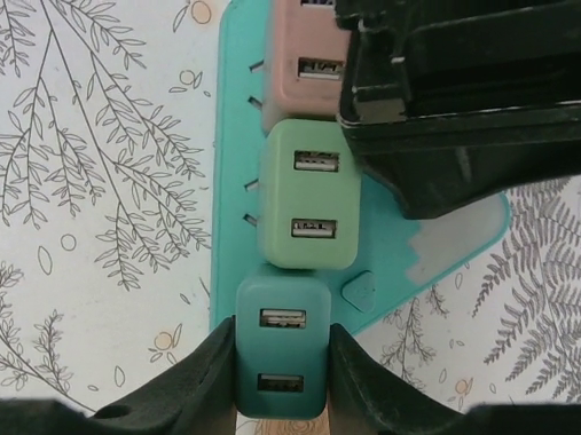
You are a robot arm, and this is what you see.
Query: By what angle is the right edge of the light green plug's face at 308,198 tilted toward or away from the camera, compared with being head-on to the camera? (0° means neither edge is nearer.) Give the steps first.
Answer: Normal (right, down, forward): [0.06, 0.01, -1.00]
Result: away by 6°
